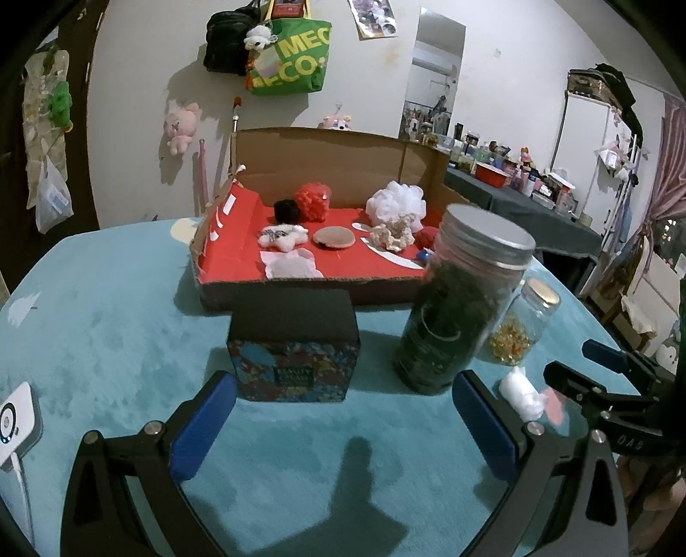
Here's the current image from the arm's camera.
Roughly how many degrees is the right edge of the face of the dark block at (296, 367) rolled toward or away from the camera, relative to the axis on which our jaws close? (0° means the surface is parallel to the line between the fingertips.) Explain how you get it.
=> Normal (right, down, forward): x=0.13, y=0.59, z=-0.79
Line between the fingertips: x=1.00, y=0.01, z=0.01
Result: 7 degrees away
